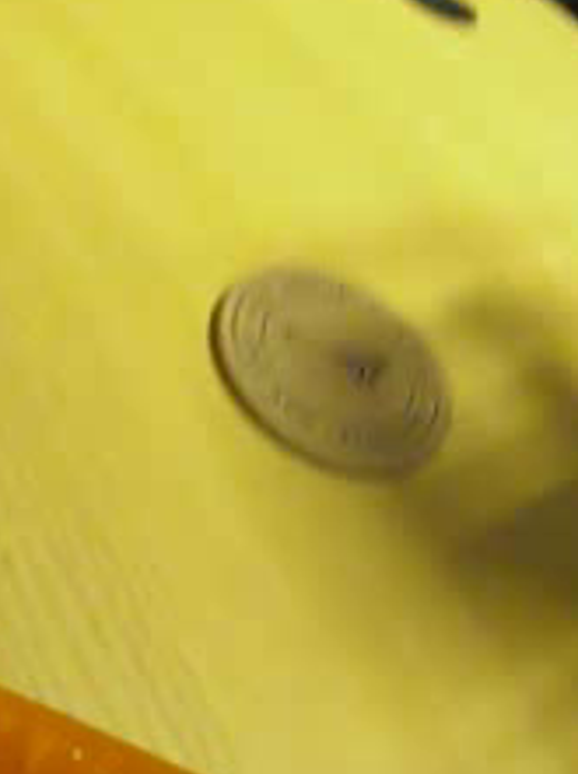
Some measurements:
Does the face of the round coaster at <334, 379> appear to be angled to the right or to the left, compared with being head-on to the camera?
To the right.
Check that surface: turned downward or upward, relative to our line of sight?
Upward.
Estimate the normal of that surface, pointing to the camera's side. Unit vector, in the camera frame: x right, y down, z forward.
x=0.52, y=-0.56, z=-0.64
